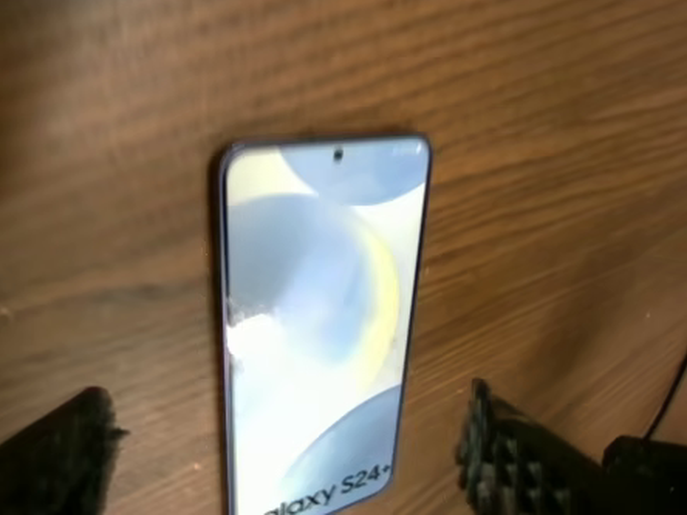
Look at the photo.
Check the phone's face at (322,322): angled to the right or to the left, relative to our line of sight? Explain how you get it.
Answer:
Normal (right, down, forward): [0.52, 0.37, -0.77]
Result: Right.
